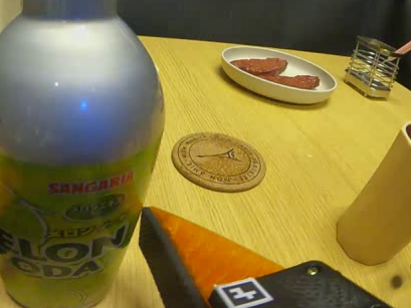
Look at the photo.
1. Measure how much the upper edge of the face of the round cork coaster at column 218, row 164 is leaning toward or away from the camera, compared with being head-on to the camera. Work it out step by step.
Normal (right, down, forward): x=0.25, y=-0.78, z=-0.58
Result: 52 deg away.
